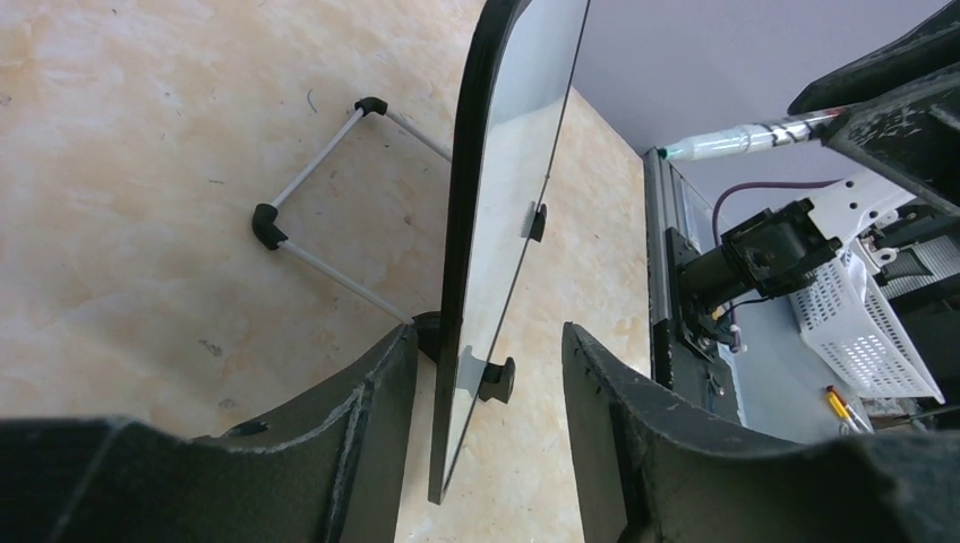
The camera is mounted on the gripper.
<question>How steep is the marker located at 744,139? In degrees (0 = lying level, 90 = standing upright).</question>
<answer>39°.</answer>
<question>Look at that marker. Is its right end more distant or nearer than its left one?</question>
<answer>More distant.</answer>
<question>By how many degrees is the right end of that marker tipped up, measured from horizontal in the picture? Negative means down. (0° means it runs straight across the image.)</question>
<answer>11</answer>
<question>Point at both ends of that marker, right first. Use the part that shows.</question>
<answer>844,120 and 658,156</answer>
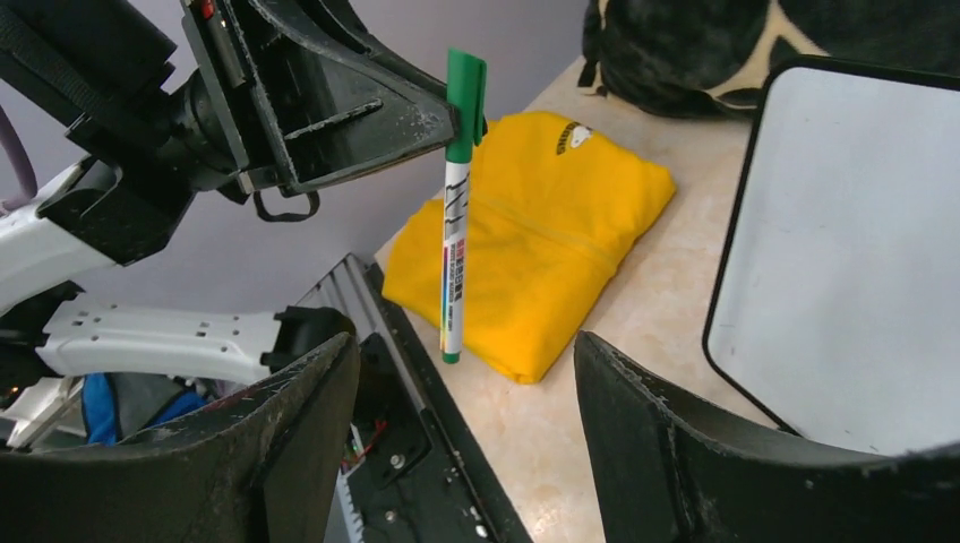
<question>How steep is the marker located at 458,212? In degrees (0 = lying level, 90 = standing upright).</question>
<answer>45°.</answer>
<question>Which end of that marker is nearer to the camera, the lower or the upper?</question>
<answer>Upper.</answer>
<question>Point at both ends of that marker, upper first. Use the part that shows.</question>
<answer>469,50 and 447,362</answer>
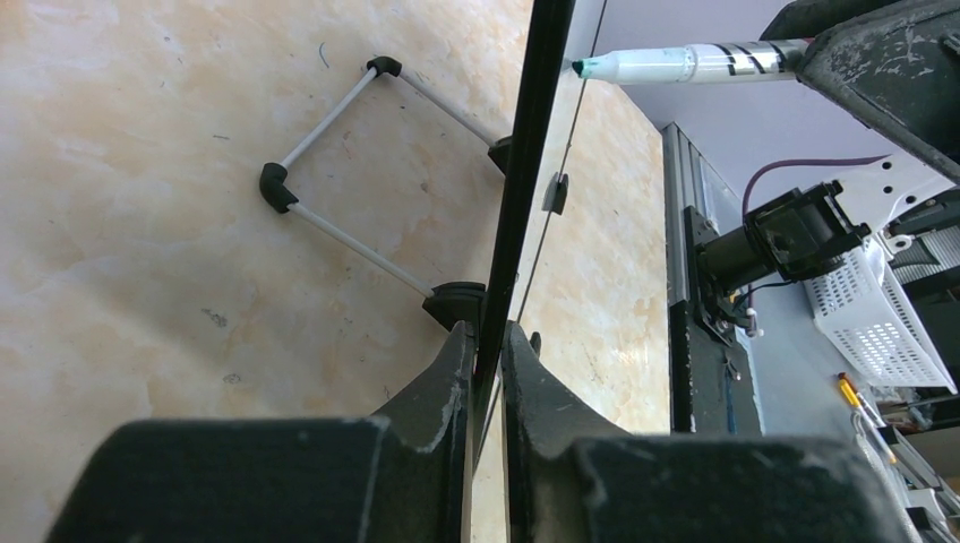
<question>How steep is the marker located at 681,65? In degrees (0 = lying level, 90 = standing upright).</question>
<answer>37°.</answer>
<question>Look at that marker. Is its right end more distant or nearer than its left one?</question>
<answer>More distant.</answer>
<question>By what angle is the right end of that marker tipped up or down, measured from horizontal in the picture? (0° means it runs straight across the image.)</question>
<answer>Up by 3°.</answer>
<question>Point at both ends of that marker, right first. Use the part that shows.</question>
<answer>806,60 and 573,71</answer>
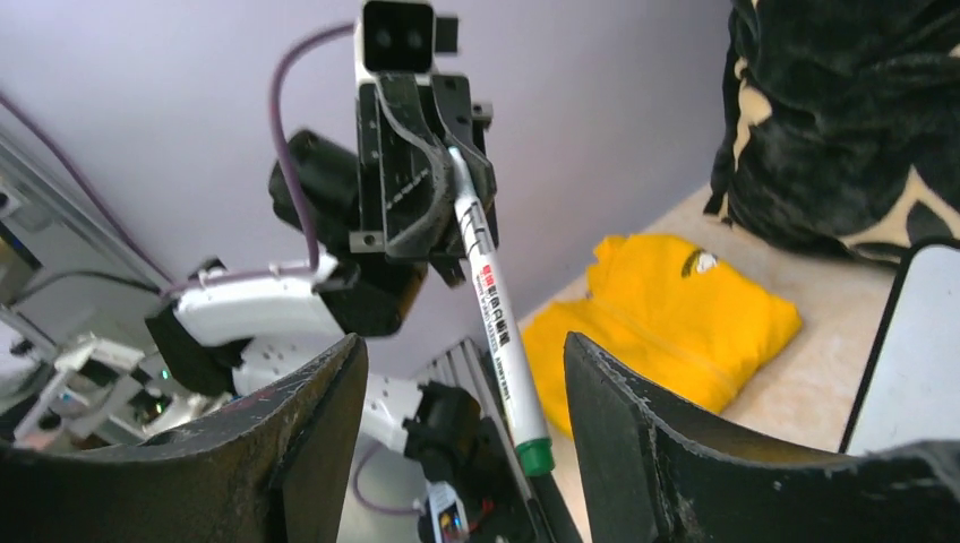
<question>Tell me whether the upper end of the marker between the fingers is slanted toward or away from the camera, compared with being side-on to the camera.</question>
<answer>Away.</answer>
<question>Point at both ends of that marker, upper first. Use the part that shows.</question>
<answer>451,147 and 541,475</answer>
